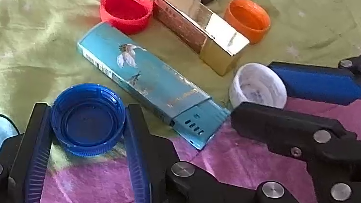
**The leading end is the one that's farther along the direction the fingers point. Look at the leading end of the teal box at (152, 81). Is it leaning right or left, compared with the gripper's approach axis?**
left

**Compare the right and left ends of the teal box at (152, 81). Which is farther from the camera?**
left

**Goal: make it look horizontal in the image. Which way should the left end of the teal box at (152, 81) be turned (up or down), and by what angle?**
turn it down by 40°

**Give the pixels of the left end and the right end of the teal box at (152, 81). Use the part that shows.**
(89, 29) and (214, 134)

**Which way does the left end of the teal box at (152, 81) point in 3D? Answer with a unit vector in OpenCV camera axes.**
x=-0.76, y=-0.63, z=0.17

